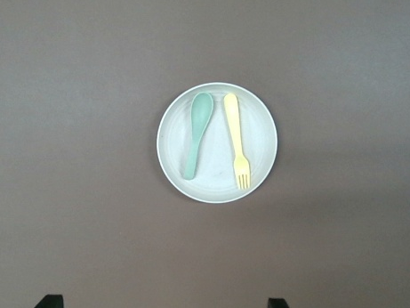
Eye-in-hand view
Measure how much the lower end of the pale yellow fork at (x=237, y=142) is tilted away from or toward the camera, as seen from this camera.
5 degrees away
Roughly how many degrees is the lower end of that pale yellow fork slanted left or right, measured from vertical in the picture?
10 degrees right
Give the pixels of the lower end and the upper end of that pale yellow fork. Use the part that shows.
(x=245, y=189) and (x=228, y=93)
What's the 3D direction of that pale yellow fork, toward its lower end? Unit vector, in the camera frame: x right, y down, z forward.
x=0.19, y=0.98, z=0.10
